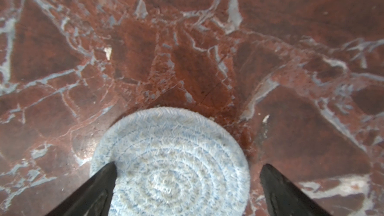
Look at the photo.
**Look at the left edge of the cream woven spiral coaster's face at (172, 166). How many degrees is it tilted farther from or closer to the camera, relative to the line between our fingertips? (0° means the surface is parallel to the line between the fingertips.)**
farther by 1°

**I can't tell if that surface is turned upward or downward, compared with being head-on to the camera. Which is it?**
down

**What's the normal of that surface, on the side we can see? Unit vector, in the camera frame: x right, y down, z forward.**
[0.01, 0.40, -0.92]

